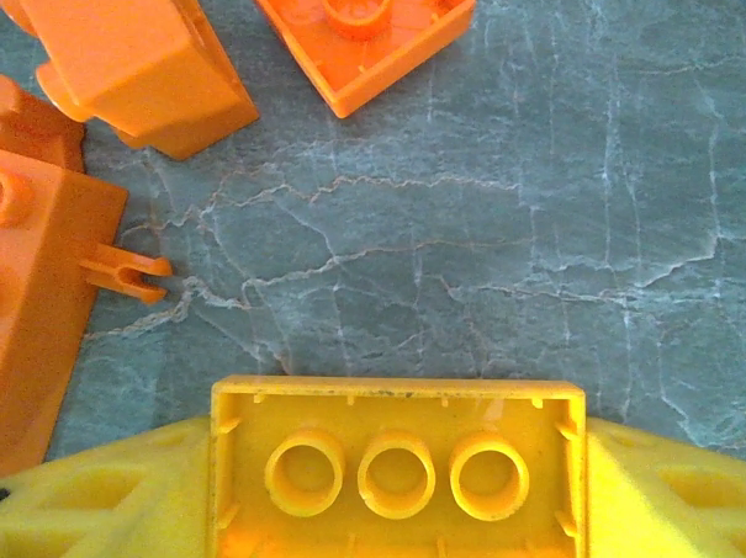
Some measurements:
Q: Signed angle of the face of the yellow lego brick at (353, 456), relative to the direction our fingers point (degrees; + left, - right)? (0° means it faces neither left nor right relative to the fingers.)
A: 0
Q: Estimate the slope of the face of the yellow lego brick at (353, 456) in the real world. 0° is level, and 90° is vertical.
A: 2°
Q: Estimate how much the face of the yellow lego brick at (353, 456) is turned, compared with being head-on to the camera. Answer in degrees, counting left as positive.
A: 6
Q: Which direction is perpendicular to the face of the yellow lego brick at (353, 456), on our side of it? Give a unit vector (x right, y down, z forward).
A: x=-0.06, y=0.01, z=-1.00
